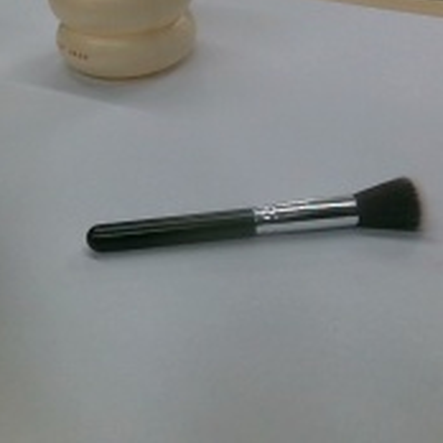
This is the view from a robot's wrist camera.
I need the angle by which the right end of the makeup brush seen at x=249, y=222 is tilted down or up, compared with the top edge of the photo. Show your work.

Ends: right x=419, y=204; left x=87, y=239
Result: 6 degrees up

